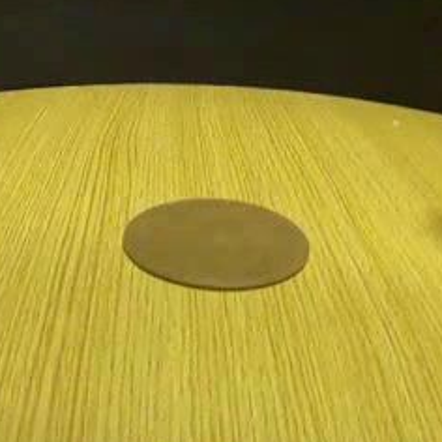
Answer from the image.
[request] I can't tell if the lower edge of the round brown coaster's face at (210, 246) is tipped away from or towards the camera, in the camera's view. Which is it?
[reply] Towards
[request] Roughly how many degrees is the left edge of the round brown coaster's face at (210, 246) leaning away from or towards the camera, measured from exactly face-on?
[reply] 7 degrees towards
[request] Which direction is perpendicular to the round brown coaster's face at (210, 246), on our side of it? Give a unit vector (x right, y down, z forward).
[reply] x=0.08, y=-0.87, z=-0.48
